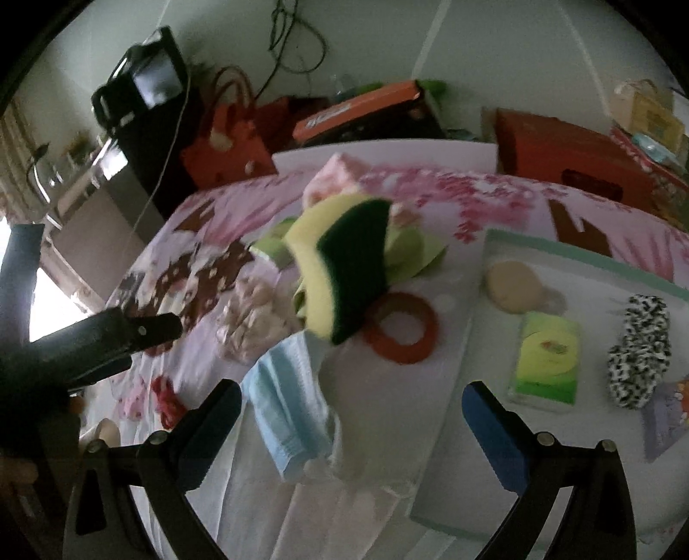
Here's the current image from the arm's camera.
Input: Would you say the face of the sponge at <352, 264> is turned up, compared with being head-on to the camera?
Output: No
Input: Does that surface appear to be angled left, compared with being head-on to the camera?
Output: No
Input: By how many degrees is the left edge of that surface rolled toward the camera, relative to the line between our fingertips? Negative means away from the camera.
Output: 52
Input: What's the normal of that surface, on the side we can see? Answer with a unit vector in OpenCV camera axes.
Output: [0.78, 0.34, -0.53]
